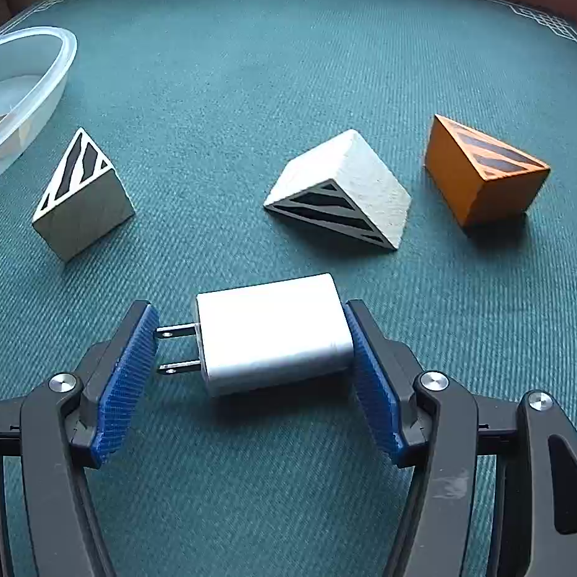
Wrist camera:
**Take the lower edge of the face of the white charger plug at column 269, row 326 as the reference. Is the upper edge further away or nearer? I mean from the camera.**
further away

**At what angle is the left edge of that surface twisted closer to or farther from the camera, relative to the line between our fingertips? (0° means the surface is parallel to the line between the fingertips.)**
farther from the camera by 1 deg

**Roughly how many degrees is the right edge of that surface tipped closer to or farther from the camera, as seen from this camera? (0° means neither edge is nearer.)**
farther from the camera by 2 deg

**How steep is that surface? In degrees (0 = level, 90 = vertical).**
5 deg

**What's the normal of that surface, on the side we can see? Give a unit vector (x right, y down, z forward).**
(0.07, -0.47, -0.88)

